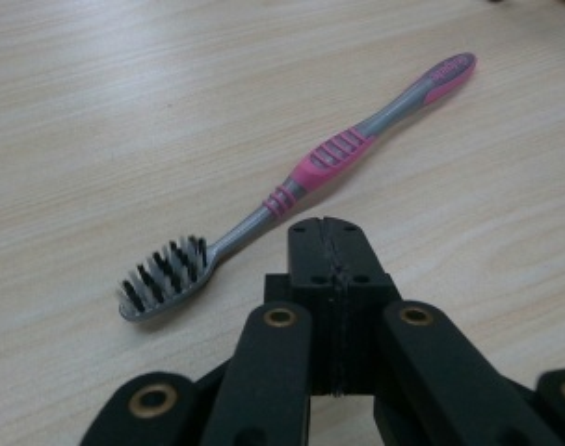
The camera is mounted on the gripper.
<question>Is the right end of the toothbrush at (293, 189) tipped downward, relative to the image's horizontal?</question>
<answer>No</answer>
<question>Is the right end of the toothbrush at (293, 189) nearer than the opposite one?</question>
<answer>No</answer>
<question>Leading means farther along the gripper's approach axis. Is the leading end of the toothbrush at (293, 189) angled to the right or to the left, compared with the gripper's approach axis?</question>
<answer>To the right</answer>
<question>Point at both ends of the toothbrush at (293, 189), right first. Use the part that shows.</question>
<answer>(473, 54) and (123, 317)</answer>
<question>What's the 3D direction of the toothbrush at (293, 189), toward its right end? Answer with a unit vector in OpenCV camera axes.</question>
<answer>[0.74, -0.58, 0.34]</answer>
